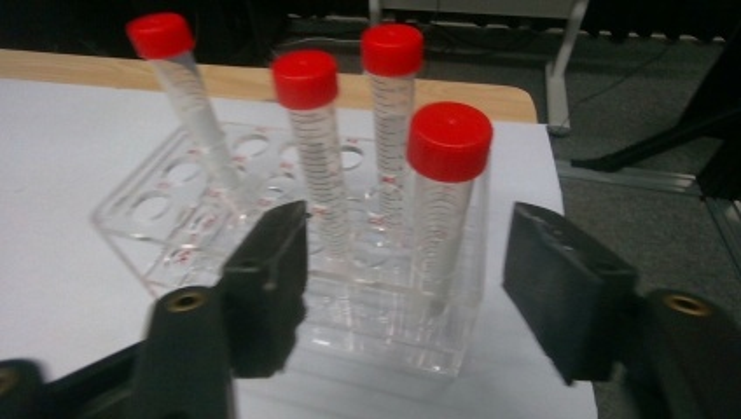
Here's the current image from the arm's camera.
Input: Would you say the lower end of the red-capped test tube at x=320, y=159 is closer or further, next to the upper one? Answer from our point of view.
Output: Further.
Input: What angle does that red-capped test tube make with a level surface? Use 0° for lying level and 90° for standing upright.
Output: 89 deg.
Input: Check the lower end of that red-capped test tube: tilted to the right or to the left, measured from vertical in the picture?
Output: To the right.
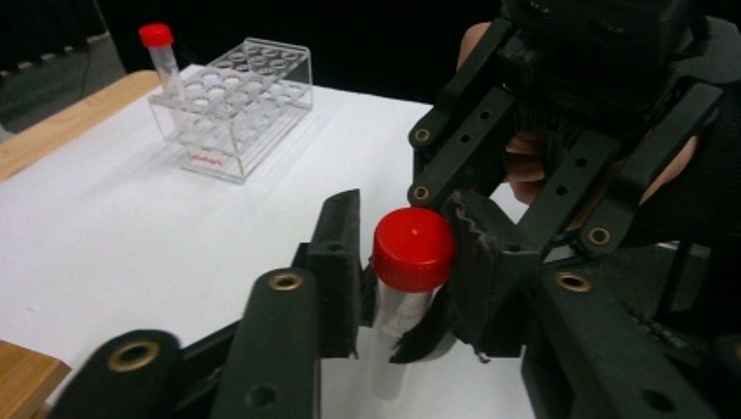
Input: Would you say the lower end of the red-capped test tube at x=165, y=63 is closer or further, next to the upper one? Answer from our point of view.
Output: Further.
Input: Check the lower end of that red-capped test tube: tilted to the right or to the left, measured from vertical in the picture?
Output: To the right.
